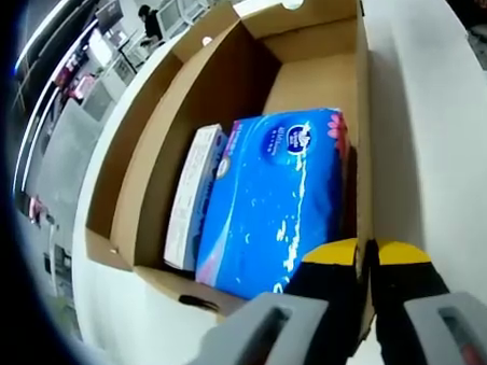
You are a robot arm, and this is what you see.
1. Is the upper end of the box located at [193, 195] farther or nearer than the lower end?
Farther
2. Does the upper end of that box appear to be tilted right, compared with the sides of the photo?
Yep
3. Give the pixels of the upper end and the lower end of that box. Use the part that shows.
[214, 123] and [183, 270]
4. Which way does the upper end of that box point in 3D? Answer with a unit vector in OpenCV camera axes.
[0.20, -0.93, 0.31]
